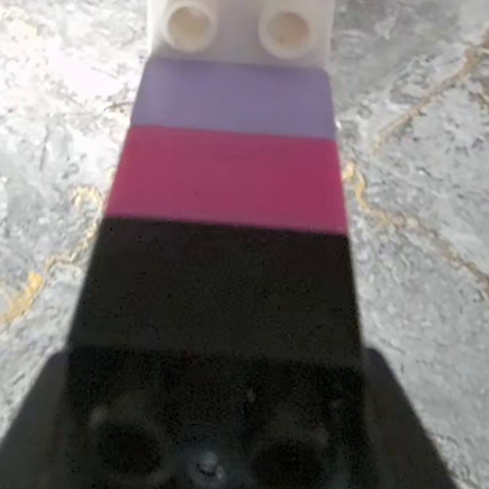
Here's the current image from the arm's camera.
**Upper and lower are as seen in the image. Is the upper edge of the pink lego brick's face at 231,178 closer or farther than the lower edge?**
farther

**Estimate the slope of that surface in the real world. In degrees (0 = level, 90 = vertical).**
83 degrees

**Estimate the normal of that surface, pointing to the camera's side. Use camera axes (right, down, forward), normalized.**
(0.05, -0.66, -0.75)

